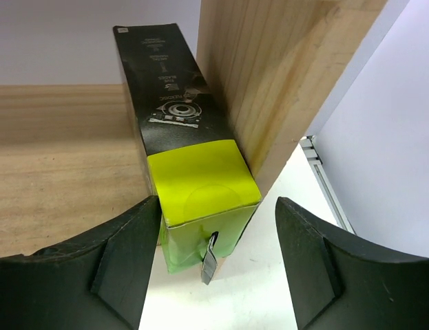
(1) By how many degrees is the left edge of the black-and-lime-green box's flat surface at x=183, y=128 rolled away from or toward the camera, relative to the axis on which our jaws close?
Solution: toward by 6°
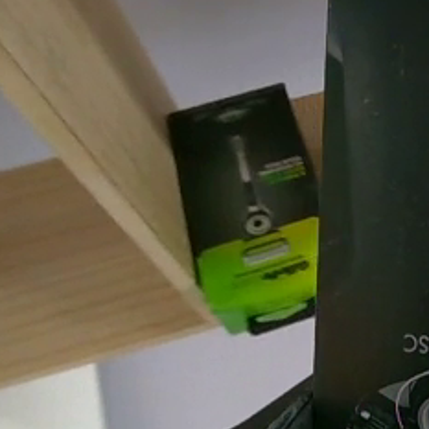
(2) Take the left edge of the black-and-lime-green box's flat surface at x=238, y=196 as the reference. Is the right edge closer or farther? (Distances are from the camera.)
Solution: closer
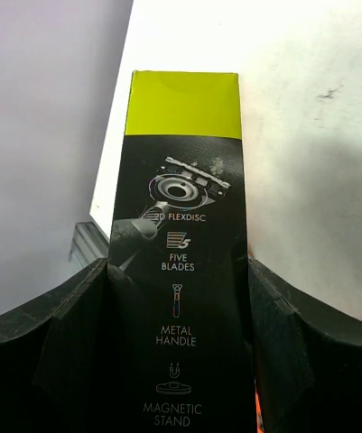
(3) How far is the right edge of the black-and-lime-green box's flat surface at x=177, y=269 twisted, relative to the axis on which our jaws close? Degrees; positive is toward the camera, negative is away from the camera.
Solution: 2
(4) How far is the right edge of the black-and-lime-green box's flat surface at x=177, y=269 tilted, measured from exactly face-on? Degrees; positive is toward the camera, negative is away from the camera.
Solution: 2
